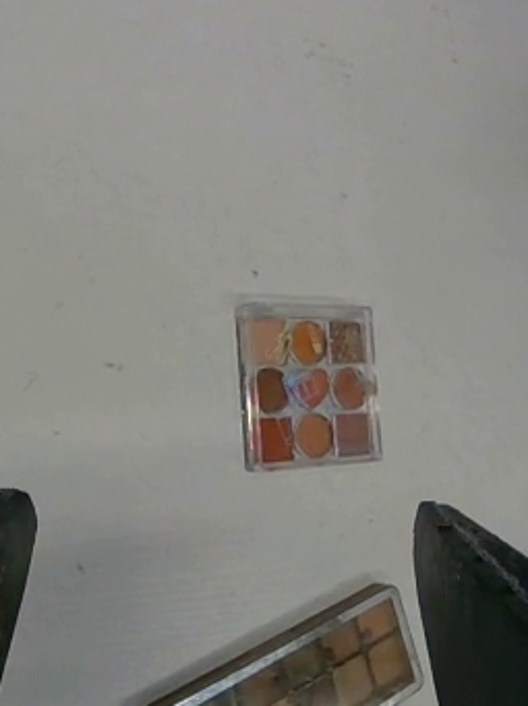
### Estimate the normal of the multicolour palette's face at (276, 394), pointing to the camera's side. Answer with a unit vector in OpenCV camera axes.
(0.51, -0.14, -0.85)

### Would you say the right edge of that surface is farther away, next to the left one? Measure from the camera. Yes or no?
Yes.

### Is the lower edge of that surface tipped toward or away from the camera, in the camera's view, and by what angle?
Toward by 6°.

